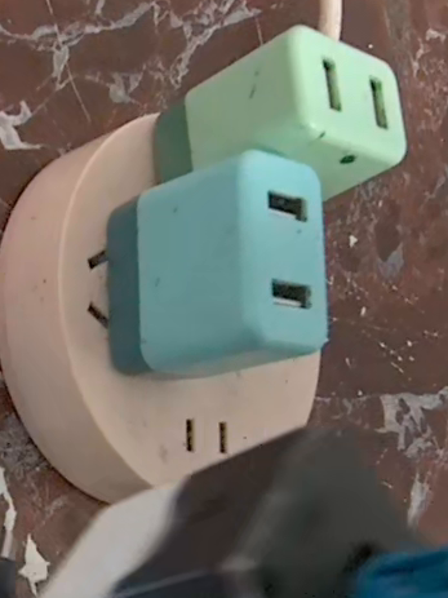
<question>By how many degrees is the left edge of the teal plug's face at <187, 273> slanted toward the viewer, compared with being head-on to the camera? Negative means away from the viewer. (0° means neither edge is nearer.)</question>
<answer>-44</answer>
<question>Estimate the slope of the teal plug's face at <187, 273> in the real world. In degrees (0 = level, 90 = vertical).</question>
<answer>90°</answer>
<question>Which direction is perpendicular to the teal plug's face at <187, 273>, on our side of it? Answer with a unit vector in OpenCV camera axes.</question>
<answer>x=-0.66, y=-0.09, z=-0.75</answer>
